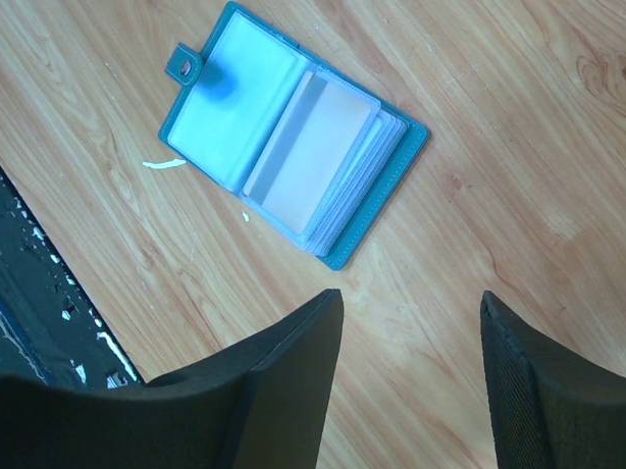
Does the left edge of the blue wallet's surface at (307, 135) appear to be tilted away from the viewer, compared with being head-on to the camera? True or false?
true
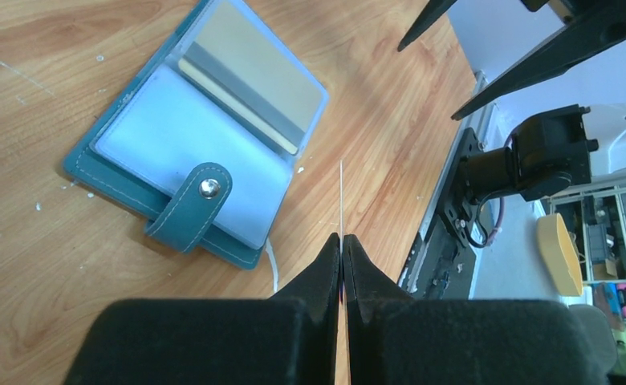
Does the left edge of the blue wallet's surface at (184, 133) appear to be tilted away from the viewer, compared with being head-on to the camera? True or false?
false
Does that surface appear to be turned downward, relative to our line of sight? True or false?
false
